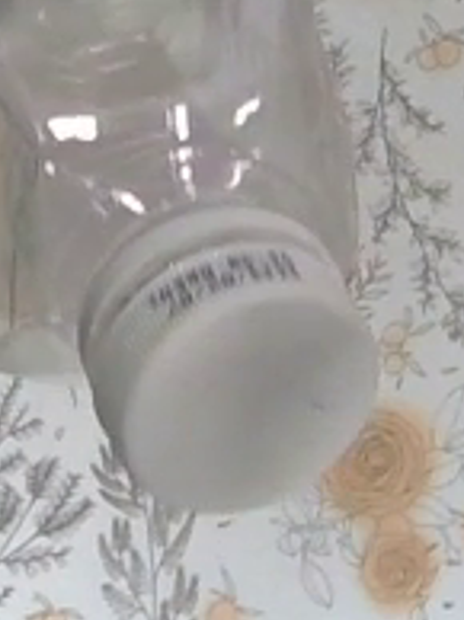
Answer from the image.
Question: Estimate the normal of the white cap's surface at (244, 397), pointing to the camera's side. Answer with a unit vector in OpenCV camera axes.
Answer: x=0.35, y=0.61, z=-0.71

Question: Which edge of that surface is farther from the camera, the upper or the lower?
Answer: lower

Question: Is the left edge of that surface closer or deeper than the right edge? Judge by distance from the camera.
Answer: closer

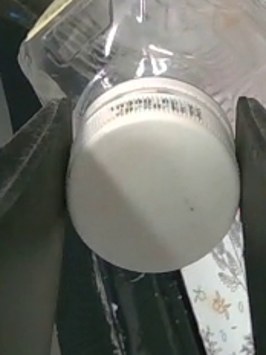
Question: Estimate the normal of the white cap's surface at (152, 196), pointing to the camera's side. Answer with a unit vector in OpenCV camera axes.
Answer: x=0.01, y=0.49, z=-0.87

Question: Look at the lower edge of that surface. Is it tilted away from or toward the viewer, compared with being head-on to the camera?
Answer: away

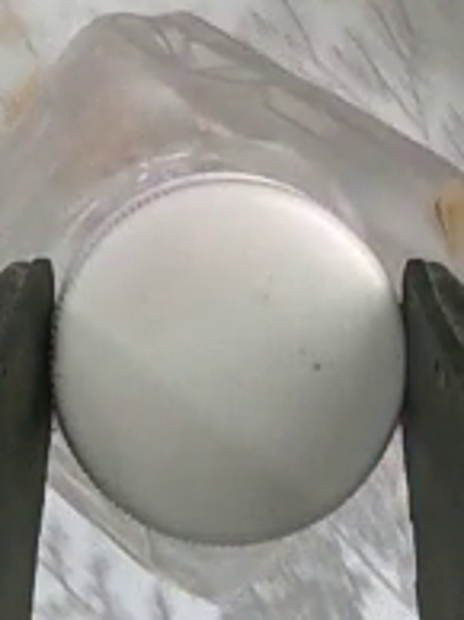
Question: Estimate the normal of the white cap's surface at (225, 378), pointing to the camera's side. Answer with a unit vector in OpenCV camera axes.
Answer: x=0.00, y=0.13, z=-0.99

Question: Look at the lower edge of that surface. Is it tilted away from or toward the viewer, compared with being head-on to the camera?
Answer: away

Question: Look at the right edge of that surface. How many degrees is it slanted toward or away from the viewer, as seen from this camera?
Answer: 0 degrees

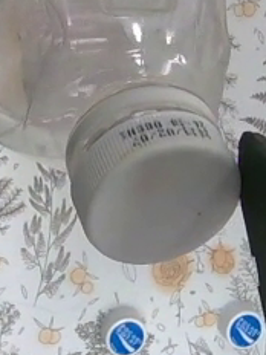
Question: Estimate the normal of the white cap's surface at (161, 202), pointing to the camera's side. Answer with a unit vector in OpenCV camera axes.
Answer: x=0.25, y=0.62, z=-0.74

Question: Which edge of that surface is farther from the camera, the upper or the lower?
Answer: lower

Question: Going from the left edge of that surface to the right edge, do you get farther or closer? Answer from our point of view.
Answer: farther

